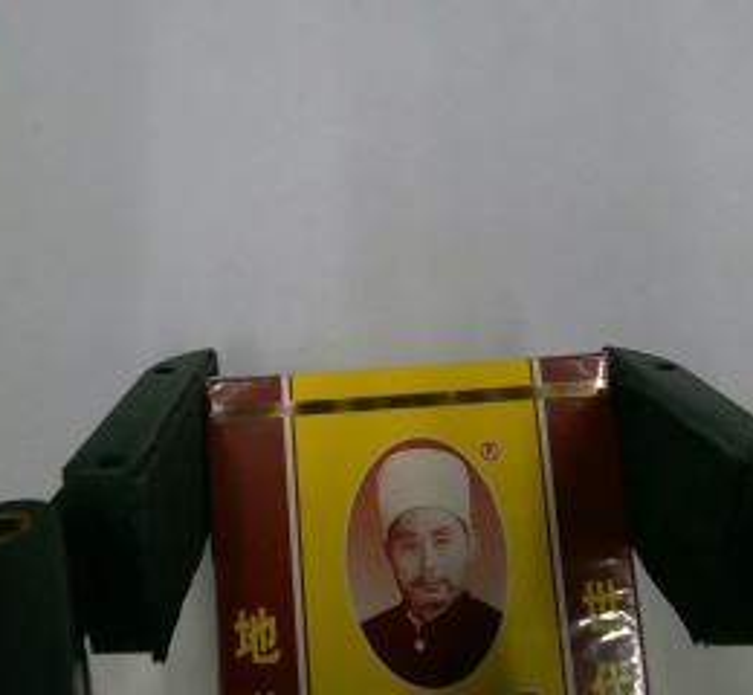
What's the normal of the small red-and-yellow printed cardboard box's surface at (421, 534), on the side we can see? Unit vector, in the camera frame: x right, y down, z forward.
[0.07, -0.20, -0.98]
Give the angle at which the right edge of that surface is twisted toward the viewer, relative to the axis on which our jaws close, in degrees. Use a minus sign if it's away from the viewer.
-2
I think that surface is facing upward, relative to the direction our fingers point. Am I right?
Yes
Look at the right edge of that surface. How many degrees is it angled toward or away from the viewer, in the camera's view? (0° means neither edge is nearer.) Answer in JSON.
{"direction": "away", "degrees": 8}
